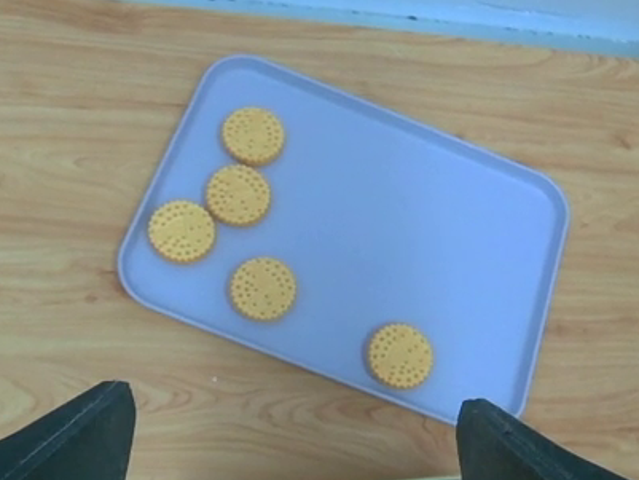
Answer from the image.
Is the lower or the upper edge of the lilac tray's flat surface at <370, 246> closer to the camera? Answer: the lower edge
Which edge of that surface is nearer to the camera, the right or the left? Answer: the left edge
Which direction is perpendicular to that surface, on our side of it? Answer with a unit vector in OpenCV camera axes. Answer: (0.19, -0.39, -0.90)
